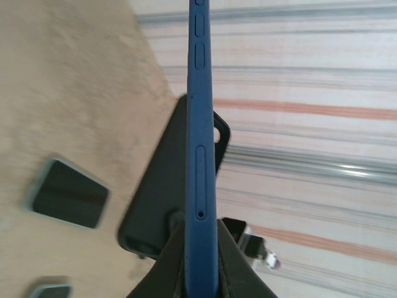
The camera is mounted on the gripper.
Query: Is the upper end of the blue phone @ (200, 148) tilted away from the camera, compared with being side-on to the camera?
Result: yes
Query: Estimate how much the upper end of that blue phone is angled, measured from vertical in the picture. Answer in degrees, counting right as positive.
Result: 0
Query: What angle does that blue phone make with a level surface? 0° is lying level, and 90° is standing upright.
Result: 12 deg
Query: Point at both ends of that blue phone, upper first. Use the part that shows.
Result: (200, 0) and (201, 297)
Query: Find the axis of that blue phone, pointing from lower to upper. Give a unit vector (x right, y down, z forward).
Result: x=0.00, y=-0.94, z=0.35
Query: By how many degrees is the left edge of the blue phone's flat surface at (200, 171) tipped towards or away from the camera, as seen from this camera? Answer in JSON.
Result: {"direction": "none", "degrees": 0}
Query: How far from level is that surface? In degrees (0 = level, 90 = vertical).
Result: 77 deg
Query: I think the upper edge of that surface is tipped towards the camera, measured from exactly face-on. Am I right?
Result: no
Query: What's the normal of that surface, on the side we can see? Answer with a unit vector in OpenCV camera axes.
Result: x=-0.01, y=-0.35, z=-0.94
